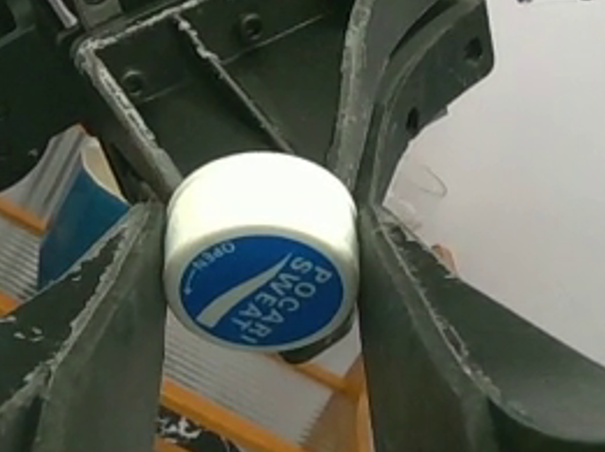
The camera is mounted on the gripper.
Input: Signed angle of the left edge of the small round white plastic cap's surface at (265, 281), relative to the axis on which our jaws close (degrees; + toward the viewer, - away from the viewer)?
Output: -4
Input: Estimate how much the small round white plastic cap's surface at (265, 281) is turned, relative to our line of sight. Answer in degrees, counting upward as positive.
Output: -42
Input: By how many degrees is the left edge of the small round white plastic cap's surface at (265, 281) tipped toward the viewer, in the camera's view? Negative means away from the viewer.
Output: -5
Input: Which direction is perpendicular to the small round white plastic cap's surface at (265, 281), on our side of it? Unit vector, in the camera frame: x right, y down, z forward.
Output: x=-0.03, y=0.63, z=-0.78
